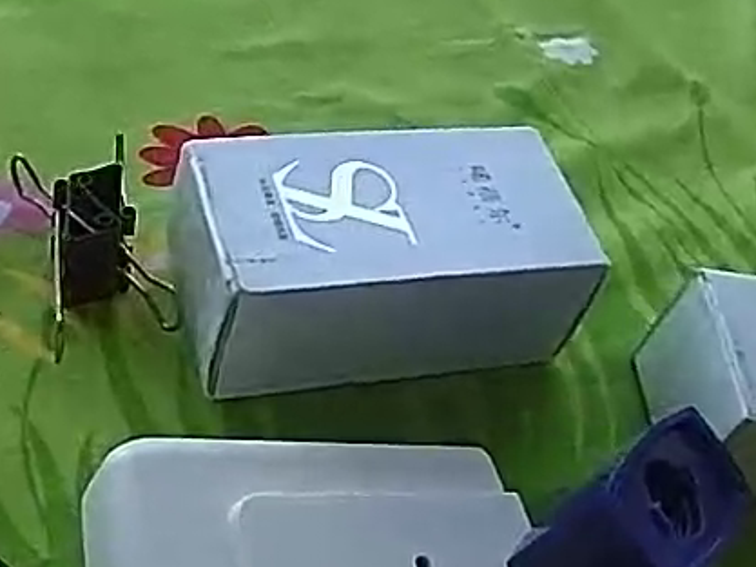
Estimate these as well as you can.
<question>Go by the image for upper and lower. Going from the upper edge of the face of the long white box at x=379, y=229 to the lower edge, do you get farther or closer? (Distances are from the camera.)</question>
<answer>closer</answer>
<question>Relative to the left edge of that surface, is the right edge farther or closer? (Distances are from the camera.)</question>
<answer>farther</answer>
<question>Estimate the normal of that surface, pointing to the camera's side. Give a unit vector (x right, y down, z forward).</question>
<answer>(0.27, -0.61, -0.74)</answer>
